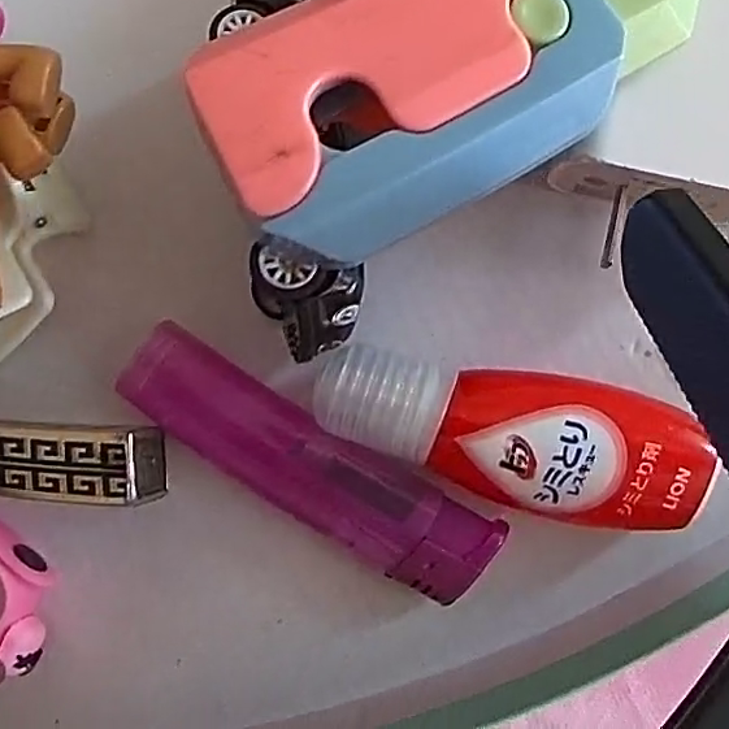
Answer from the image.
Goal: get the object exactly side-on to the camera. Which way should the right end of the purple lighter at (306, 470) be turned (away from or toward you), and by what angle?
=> turn it away from me by 4°
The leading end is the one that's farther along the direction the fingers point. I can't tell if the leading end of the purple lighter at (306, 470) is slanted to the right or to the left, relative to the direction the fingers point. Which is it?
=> left
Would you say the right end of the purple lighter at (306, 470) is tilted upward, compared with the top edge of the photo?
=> no
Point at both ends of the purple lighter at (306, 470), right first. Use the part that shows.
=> (483, 574) and (138, 348)
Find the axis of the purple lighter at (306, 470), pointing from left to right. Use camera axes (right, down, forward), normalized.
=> (0.83, 0.55, -0.08)
